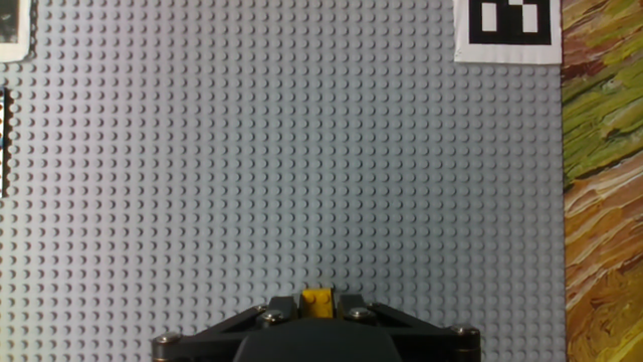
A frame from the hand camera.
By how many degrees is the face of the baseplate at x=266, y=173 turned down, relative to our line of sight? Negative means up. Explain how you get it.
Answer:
Normal (right, down, forward): [0.02, -0.04, -1.00]
Result: -3
